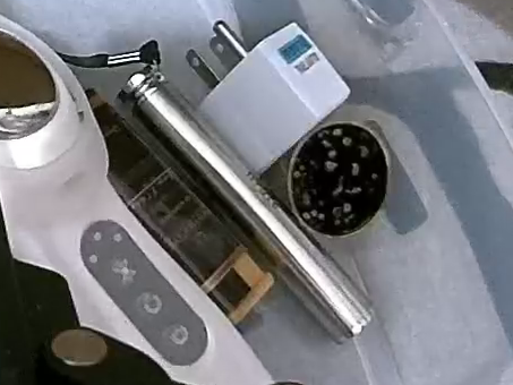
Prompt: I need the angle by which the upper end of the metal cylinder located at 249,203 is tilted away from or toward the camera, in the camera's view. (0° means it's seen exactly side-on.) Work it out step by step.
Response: Ends: upper 132,76; lower 359,332
Axis, lower to upper (right, down, forward): (-0.68, -0.73, -0.12)
Result: toward by 7°

